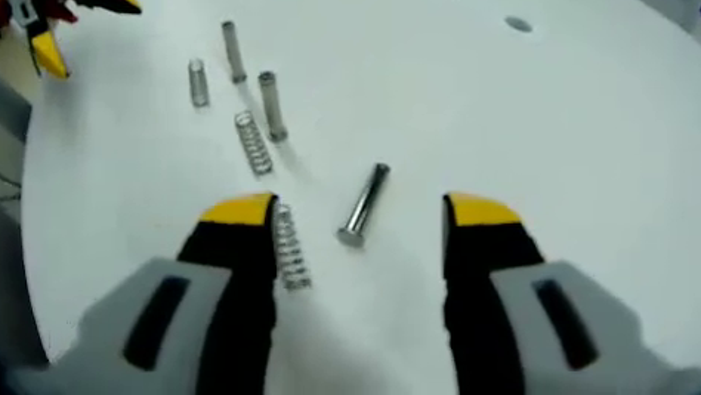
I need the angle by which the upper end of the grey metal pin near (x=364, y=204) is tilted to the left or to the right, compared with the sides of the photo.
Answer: 25 degrees right
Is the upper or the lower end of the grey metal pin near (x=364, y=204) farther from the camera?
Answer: Upper
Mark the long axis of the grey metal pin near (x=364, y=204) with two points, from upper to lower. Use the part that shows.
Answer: (x=383, y=163) and (x=345, y=244)
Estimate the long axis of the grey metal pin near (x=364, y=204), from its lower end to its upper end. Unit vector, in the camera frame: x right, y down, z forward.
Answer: [0.39, -0.80, 0.45]
